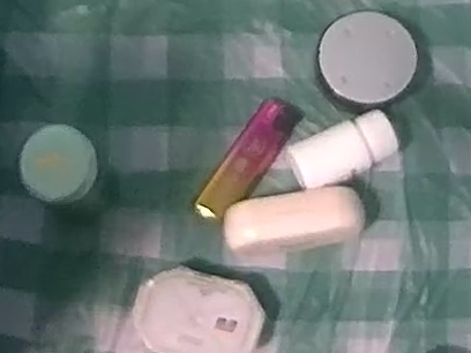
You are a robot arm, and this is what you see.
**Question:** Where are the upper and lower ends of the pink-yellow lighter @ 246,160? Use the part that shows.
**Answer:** 287,101 and 204,219

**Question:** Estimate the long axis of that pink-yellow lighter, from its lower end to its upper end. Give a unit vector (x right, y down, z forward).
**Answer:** [0.56, -0.82, 0.12]

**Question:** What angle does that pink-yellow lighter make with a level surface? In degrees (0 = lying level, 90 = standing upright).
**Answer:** 0 degrees

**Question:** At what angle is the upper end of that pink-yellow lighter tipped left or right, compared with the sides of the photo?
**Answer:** 35 degrees right

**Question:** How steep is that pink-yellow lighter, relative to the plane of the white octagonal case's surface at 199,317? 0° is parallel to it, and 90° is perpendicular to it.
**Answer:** 0 degrees

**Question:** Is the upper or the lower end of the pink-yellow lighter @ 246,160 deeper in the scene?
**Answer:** upper

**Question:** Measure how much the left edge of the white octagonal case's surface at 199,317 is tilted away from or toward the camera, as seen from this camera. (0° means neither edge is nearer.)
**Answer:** 4 degrees away

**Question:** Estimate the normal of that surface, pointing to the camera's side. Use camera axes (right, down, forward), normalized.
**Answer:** [-0.02, -0.15, -0.99]

